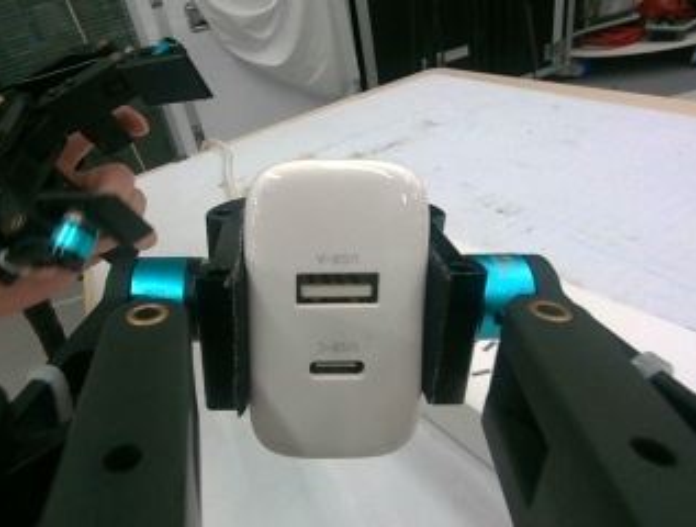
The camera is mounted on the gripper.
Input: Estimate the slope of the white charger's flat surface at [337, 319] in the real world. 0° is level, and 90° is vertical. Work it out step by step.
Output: Normal (right, down, forward): [0.09, 0.14, -0.99]
Up: [-0.16, -0.82, -0.55]
Result: 66 deg.
